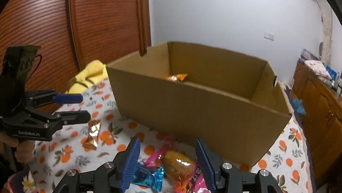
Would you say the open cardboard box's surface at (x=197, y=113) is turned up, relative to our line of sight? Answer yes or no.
No.
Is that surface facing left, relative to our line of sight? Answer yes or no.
Yes.
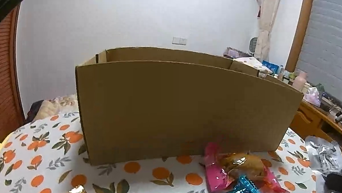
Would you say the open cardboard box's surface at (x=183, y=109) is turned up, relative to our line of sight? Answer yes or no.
No.
